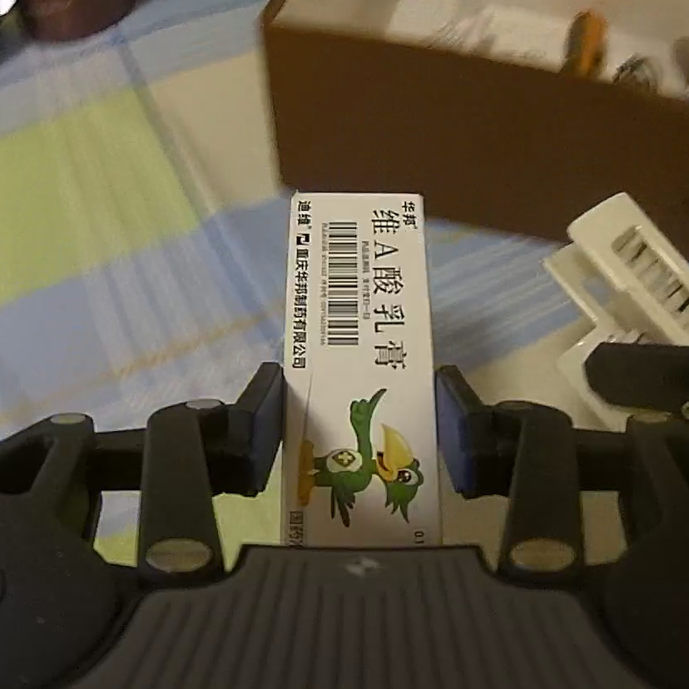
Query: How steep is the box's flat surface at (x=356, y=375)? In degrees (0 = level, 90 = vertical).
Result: 9 degrees.
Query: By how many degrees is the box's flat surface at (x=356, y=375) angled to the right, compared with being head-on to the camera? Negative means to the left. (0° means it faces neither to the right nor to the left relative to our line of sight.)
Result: 1
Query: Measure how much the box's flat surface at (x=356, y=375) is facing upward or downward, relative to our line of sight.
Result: 16 degrees up.
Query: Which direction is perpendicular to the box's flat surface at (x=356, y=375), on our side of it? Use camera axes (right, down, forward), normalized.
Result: [0.00, -0.33, -0.94]
